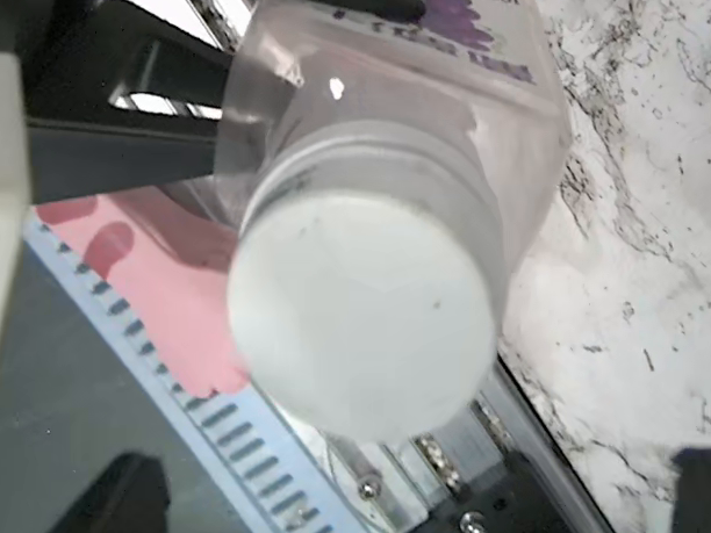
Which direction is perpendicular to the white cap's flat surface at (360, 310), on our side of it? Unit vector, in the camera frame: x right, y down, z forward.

(-0.10, 0.53, -0.84)

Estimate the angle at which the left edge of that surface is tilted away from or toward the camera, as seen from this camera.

7 degrees away

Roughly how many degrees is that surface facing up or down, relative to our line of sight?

35 degrees down

